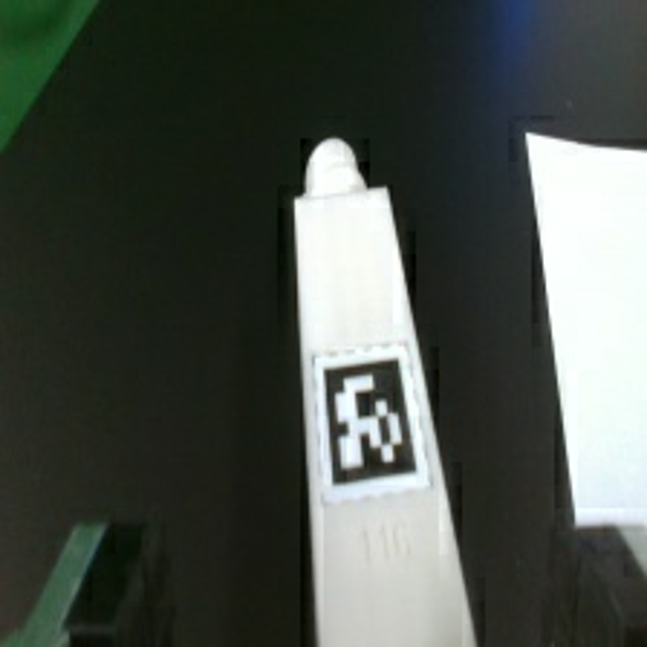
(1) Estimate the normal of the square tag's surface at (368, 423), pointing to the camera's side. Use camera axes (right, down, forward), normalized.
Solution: [-0.03, -0.71, -0.70]
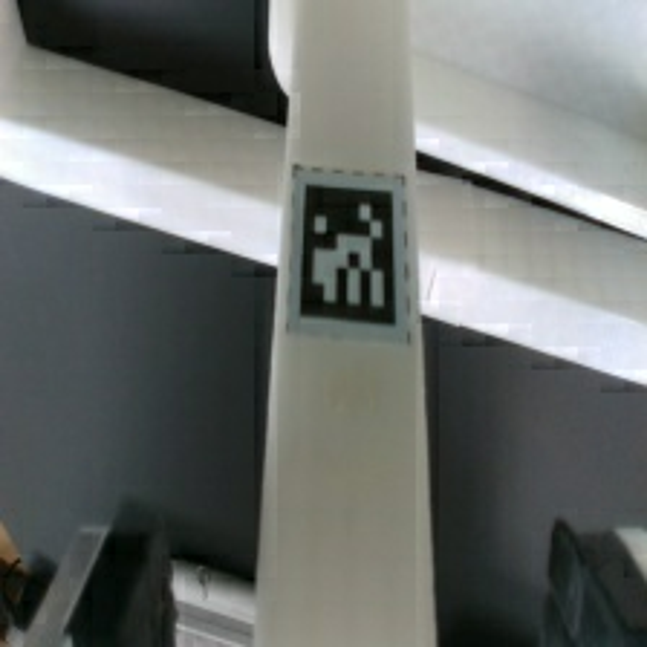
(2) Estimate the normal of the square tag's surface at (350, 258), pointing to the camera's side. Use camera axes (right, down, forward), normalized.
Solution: [0.04, -0.47, -0.88]
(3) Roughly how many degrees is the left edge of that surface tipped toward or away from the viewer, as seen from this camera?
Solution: Toward by 6°.
